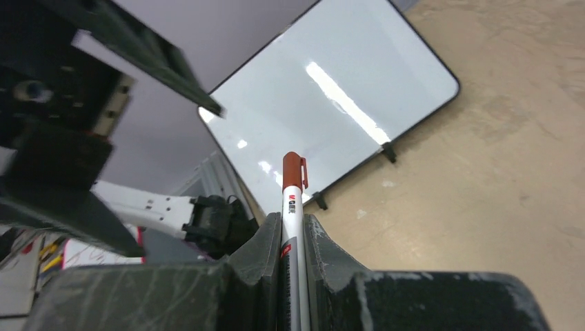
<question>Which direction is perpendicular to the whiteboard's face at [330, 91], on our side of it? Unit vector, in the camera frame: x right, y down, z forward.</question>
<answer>[-0.25, -0.03, -0.97]</answer>
